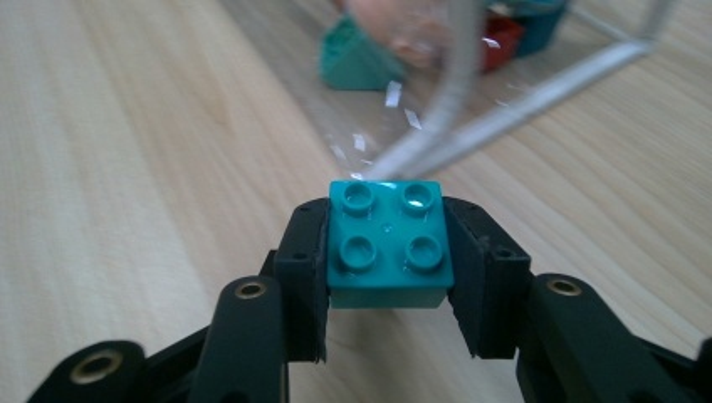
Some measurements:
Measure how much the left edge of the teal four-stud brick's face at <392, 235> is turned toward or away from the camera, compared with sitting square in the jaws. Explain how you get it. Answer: Normal (right, down, forward): (0.00, -0.55, -0.84)
Line between the fingertips: (1.00, 0.01, 0.01)
Result: Away by 1 degree.
